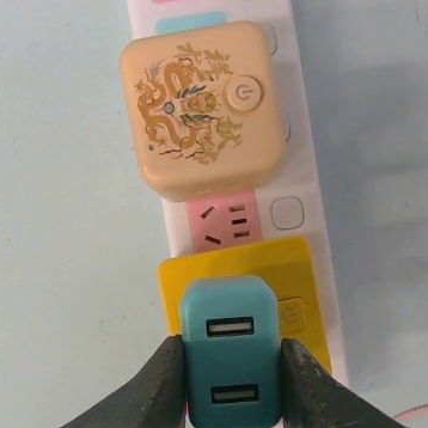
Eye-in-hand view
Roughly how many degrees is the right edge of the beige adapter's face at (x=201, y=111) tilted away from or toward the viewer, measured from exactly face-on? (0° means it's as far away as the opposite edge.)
3° toward.
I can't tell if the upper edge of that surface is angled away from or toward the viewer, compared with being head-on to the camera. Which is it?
Away.
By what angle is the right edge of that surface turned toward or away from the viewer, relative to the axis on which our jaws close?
1° away.
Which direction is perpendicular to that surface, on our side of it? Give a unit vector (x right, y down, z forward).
(-0.03, -0.07, -1.00)
